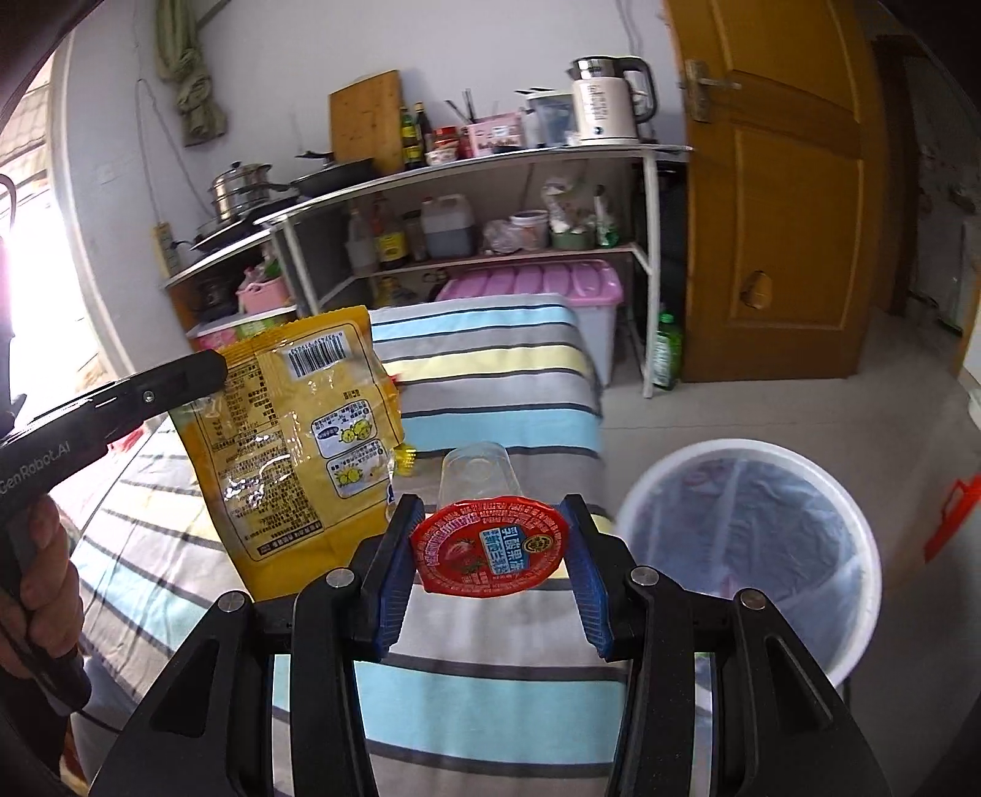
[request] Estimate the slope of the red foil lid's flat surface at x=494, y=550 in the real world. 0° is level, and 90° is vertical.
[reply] 75°
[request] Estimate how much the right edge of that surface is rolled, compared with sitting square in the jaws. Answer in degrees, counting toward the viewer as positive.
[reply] -6
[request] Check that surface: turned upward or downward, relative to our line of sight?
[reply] Down
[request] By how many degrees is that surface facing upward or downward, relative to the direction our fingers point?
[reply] 7° down
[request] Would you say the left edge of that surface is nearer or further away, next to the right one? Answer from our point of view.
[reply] Nearer
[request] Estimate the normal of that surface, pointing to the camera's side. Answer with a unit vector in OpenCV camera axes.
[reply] [0.11, 0.33, -0.94]
